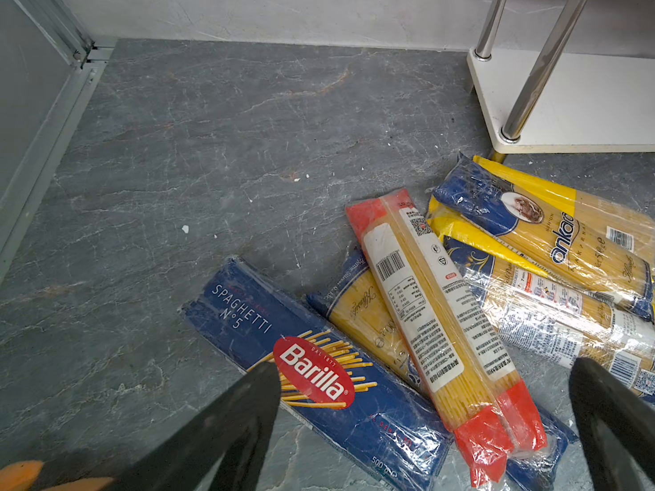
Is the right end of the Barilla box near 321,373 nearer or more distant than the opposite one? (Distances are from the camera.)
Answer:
nearer
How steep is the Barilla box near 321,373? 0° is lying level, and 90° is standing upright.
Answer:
2 degrees
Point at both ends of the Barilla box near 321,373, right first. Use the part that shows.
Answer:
438,473 and 208,276
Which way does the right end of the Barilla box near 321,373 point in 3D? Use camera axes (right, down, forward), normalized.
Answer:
x=0.74, y=0.55, z=-0.38
